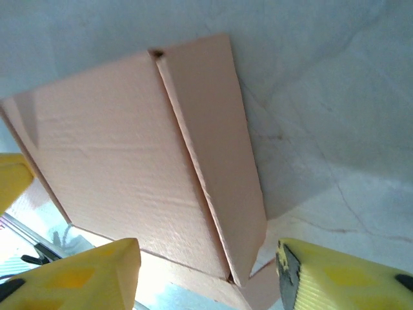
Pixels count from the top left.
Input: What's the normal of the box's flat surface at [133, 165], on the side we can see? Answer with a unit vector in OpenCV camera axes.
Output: [-0.51, 0.48, -0.71]
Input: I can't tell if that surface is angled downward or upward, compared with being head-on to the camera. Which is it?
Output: Down
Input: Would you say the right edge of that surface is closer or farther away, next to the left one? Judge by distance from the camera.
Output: Closer
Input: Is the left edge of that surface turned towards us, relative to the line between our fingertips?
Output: No
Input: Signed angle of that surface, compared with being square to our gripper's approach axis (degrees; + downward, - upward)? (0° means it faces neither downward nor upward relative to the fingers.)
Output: 8
